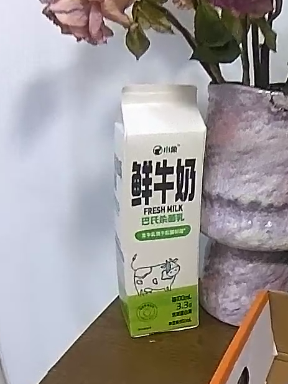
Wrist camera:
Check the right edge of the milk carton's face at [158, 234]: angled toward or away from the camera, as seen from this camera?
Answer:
away from the camera
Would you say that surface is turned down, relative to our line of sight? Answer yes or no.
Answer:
yes
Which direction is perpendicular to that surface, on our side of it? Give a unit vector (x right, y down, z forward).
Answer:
x=0.17, y=0.28, z=-0.95
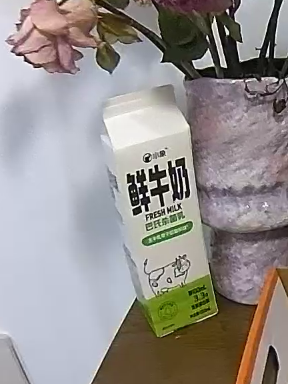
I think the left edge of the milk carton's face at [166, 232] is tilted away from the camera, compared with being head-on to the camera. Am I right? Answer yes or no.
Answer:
no
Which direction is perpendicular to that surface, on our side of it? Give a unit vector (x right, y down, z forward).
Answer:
x=0.25, y=0.28, z=-0.93
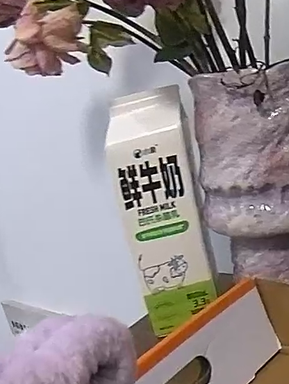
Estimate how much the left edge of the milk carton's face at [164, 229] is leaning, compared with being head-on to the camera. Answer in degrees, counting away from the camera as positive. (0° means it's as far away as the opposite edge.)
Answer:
8
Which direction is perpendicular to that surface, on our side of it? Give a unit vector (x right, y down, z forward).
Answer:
x=-0.18, y=0.23, z=-0.96
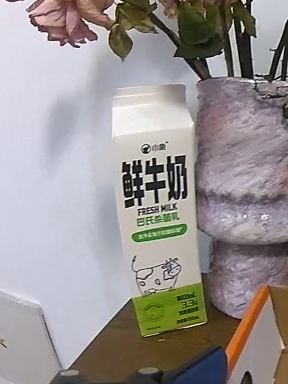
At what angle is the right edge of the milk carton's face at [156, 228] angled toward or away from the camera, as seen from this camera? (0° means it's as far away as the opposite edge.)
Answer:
away from the camera by 8 degrees
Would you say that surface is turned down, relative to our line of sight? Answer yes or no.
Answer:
yes
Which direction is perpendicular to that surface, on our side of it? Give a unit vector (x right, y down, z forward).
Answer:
x=0.09, y=0.23, z=-0.97
